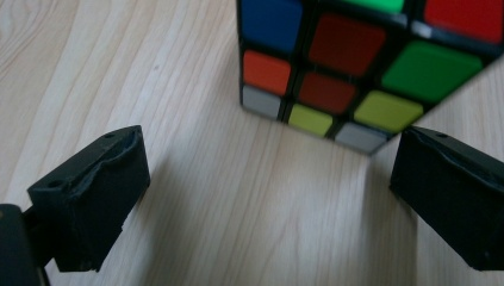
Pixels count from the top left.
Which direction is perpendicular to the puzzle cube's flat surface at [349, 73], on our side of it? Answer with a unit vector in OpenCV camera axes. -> [-0.36, 0.85, -0.39]
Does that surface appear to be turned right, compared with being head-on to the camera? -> no
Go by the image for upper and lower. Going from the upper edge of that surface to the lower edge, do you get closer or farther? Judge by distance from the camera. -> farther
